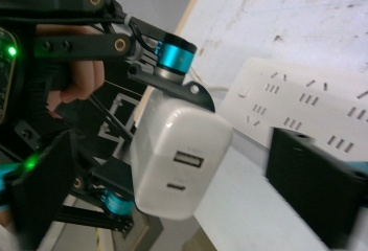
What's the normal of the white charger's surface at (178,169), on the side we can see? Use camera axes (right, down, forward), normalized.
x=0.18, y=0.32, z=-0.93
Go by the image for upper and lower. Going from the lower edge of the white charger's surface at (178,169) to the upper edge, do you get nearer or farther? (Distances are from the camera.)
nearer
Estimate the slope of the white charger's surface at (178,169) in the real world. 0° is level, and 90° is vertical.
75 deg
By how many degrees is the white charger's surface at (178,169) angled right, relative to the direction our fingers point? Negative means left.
1
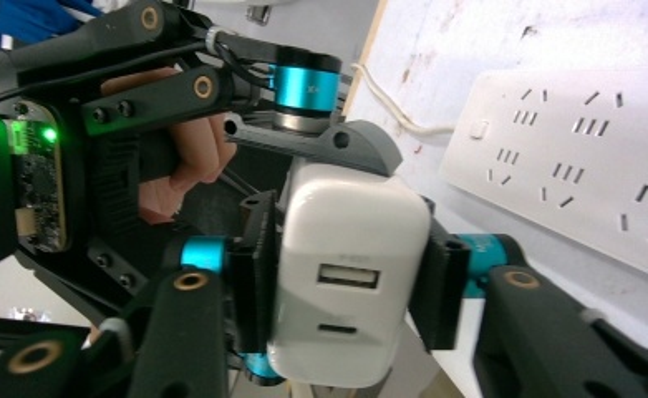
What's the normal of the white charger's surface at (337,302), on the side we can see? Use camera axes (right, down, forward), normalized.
x=-0.04, y=0.34, z=-0.94
